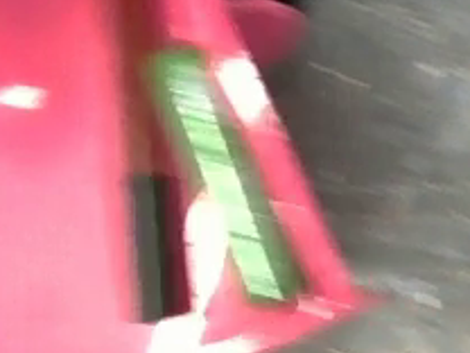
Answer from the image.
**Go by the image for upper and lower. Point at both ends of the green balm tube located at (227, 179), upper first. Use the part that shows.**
(162, 50) and (288, 301)

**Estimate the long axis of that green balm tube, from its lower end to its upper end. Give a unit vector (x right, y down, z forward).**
[-0.41, -0.89, 0.21]

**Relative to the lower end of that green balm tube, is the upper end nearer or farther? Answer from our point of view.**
Farther

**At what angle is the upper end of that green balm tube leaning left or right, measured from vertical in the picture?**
Left by 27°

